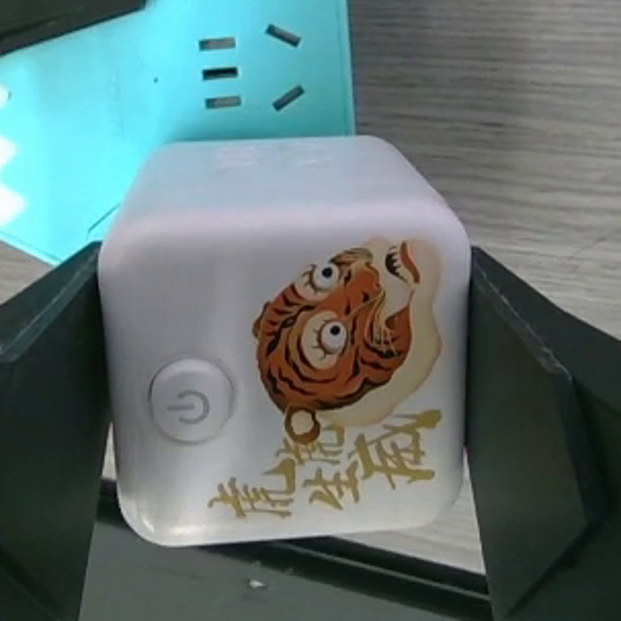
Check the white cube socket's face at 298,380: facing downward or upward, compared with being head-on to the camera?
downward
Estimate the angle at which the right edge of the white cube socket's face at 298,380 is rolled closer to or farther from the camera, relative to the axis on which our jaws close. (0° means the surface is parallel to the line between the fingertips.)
5 degrees farther from the camera
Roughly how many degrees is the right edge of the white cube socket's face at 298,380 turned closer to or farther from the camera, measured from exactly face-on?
5 degrees farther from the camera
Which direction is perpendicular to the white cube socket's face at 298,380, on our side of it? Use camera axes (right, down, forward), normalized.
[0.10, 0.33, -0.94]
